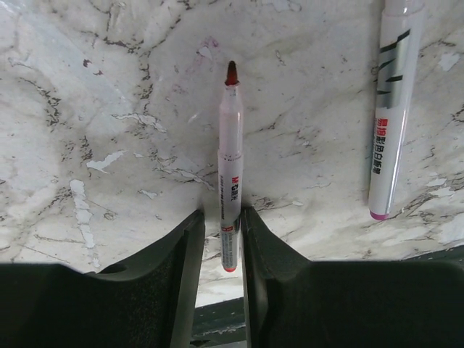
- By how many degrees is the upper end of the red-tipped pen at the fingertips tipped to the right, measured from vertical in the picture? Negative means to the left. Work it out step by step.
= Ends: upper x=232, y=61; lower x=229, y=271
Result: 1
